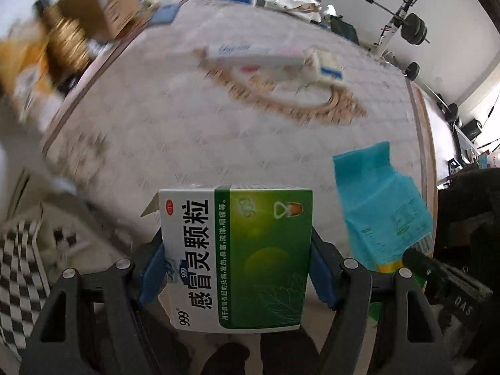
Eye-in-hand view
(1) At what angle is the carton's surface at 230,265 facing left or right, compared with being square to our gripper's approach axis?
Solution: Left by 3°.
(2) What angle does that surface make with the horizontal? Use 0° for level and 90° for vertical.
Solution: 17°.
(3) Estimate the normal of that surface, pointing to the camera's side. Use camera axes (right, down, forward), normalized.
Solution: (0.03, 0.02, -1.00)
